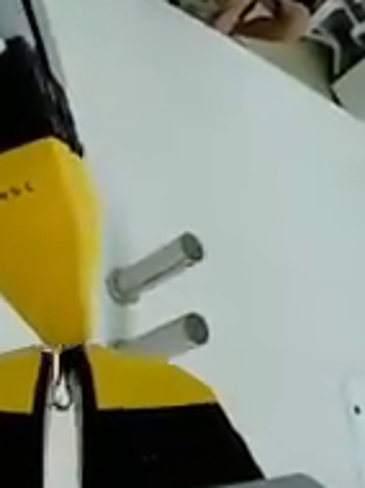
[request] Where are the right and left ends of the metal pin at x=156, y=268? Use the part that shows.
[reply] x=201, y=241 and x=110, y=294
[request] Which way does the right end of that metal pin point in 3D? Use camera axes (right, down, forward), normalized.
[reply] (0.70, -0.43, -0.57)
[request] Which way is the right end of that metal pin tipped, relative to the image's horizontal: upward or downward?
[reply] Upward.
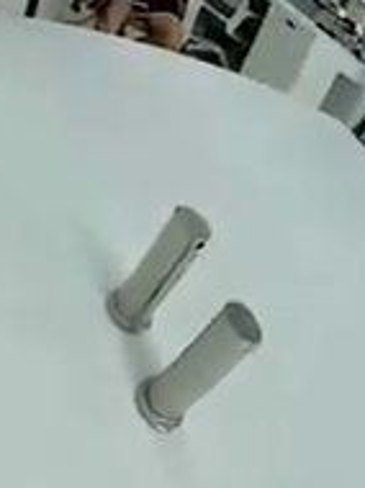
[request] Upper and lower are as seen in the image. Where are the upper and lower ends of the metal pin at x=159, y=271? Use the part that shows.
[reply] x=199, y=216 and x=116, y=324
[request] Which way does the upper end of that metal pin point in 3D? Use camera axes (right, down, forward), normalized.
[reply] (0.56, -0.68, -0.47)
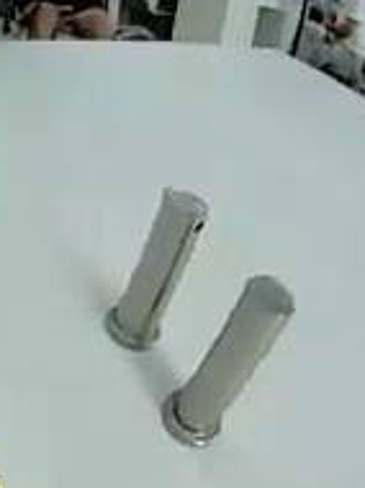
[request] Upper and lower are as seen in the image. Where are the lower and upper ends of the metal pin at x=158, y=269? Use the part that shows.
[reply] x=123, y=344 and x=188, y=192
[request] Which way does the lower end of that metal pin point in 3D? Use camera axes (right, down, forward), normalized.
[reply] (-0.36, 0.81, 0.46)
